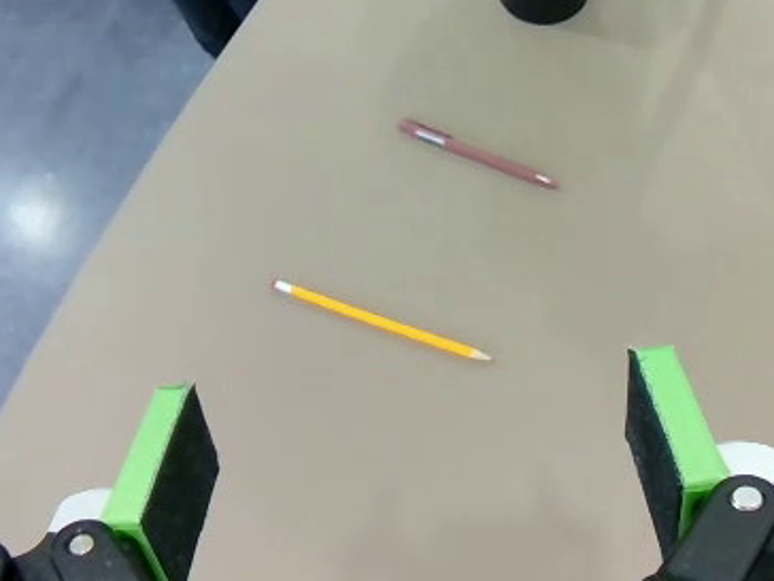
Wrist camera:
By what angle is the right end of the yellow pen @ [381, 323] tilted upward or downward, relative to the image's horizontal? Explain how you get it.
Ends: right [490, 360]; left [274, 283]
Result: 20 degrees down

